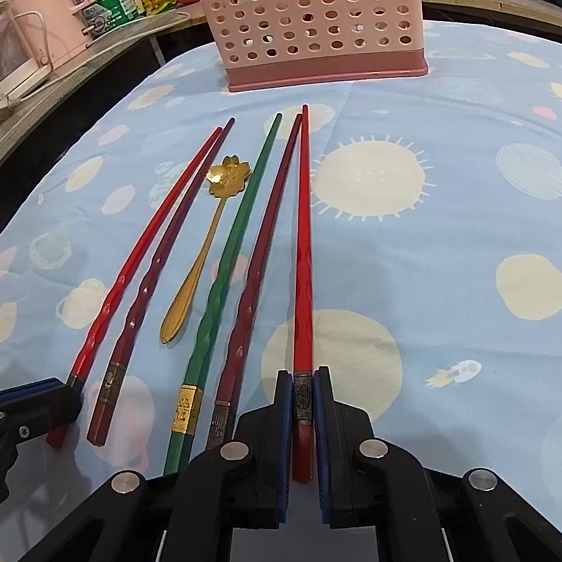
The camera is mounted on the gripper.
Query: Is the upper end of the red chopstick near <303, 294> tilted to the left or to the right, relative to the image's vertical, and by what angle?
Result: 0°
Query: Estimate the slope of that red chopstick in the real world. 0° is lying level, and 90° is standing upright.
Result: 1°
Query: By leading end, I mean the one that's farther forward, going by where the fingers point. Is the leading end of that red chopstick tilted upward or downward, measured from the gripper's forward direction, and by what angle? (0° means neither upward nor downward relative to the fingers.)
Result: 42° up
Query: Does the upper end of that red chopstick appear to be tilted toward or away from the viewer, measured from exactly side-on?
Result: away
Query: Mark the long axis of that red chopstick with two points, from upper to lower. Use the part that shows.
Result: <304, 105> and <303, 482>
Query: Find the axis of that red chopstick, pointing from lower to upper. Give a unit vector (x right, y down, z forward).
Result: (0.04, -0.81, 0.58)
